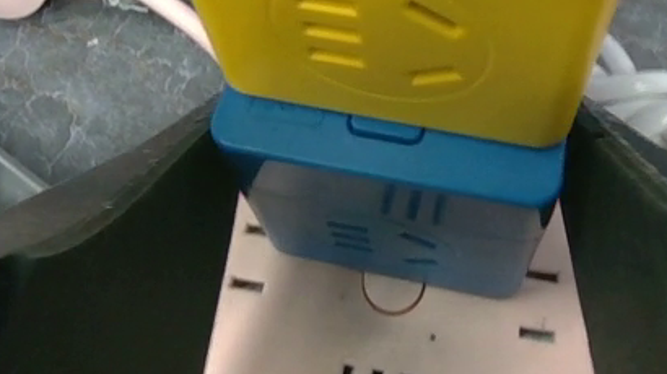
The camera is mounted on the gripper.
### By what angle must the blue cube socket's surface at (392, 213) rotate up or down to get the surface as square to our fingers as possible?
Turn it up by 5°

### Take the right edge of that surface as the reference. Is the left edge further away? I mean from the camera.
Yes

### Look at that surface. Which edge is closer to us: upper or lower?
Upper

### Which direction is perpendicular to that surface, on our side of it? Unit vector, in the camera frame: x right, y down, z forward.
x=-0.25, y=0.91, z=-0.33

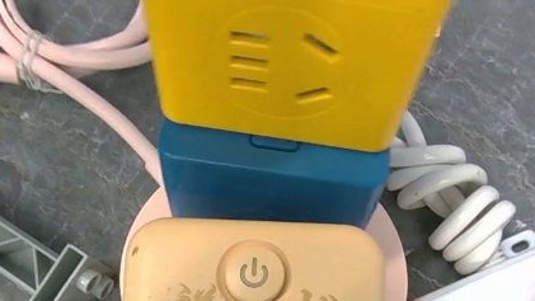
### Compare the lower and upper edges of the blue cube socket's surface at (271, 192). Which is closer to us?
Upper

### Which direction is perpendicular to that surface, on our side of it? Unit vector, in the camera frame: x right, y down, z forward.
x=-0.14, y=0.77, z=-0.62

